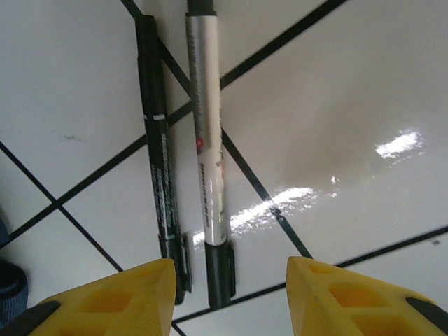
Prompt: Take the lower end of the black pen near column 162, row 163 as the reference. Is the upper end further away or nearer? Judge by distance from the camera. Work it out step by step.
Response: Ends: upper column 142, row 15; lower column 181, row 303
Axis, lower to upper (right, down, forward): [-0.03, -0.91, -0.41]
Result: nearer

